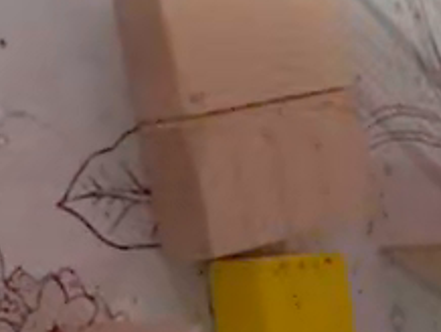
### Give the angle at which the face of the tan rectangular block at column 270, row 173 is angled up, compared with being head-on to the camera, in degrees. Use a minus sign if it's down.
10

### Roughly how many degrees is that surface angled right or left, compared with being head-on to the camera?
51° right

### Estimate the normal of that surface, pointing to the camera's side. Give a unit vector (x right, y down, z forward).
(0.76, -0.11, -0.65)

